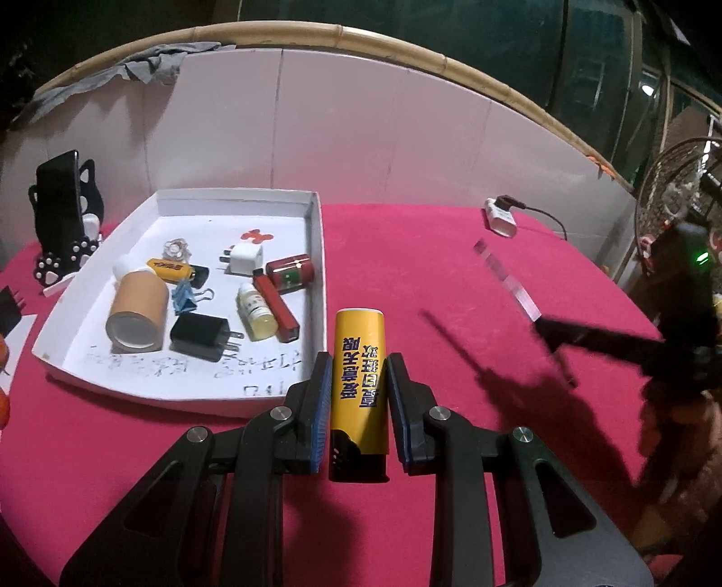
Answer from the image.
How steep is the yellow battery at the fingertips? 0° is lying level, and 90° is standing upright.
17°
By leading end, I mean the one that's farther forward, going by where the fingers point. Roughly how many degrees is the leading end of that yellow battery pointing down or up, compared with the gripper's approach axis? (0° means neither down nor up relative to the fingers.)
42° up
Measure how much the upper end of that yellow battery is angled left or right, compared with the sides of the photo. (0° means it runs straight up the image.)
0°
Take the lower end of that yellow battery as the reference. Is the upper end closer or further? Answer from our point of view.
further
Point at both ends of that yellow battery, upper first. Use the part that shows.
[358, 308] and [358, 482]
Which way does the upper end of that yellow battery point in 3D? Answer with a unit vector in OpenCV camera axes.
x=-0.01, y=-0.84, z=0.54
